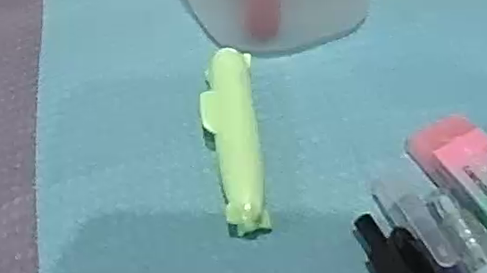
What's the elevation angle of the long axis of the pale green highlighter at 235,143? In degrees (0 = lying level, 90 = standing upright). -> 2°
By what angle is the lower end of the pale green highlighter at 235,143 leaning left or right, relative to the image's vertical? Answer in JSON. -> {"direction": "right", "degrees": 9}
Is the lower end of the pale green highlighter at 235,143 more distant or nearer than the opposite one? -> nearer
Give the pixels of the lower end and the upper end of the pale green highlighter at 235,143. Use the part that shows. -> 250,237 and 221,48
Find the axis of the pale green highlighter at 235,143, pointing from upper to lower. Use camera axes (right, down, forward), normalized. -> [0.13, 0.78, -0.61]
